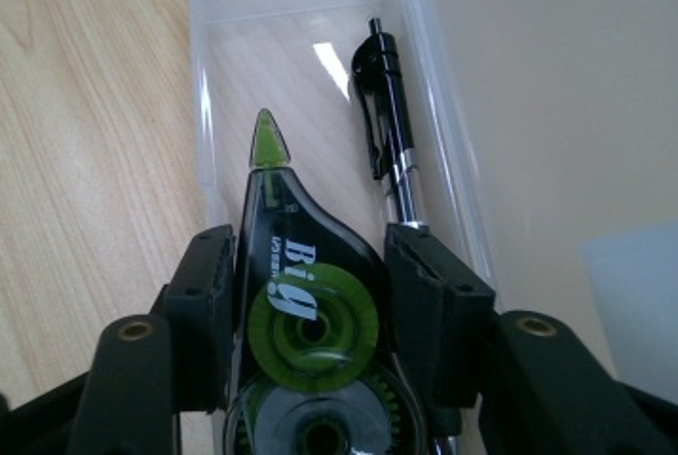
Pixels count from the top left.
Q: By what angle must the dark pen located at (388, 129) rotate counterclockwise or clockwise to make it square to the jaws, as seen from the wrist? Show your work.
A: Ends: upper (367, 20); lower (407, 229)
Axis, lower to upper (right, down, forward): x=-0.15, y=-0.97, z=0.17
Fingers: x=-0.15, y=-0.31, z=0.94
Result: Turn it 8 degrees CW
